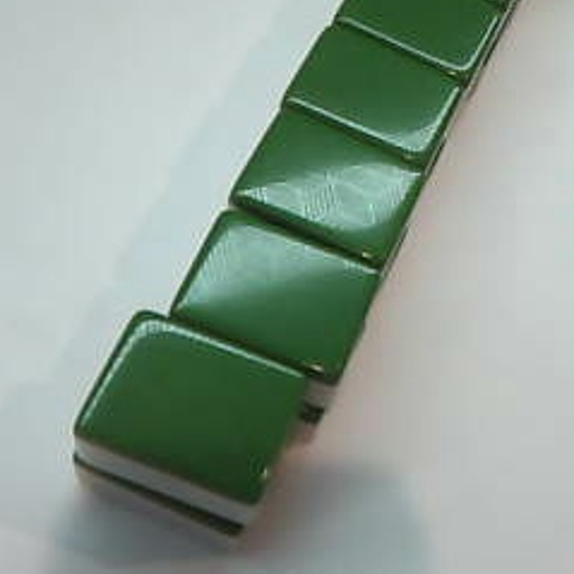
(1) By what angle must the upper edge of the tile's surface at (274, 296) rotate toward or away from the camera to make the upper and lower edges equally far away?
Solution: turn it 26 degrees toward the camera
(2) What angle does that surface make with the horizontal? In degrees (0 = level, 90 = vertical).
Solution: 1 degree
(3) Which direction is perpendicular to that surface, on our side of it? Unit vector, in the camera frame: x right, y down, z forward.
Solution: x=0.09, y=-0.44, z=-0.89
